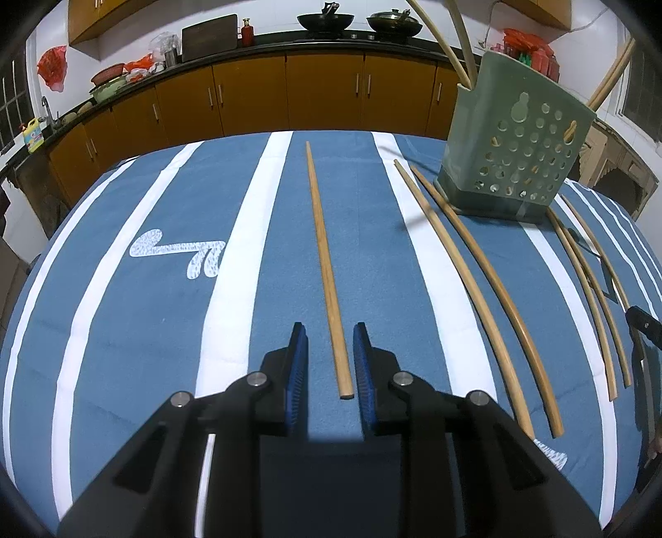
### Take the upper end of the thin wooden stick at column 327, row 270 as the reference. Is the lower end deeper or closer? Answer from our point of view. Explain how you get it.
Ends: lower column 347, row 399; upper column 307, row 141
Axis, upper to lower (right, down, forward): x=0.13, y=0.77, z=-0.63
Result: Closer.

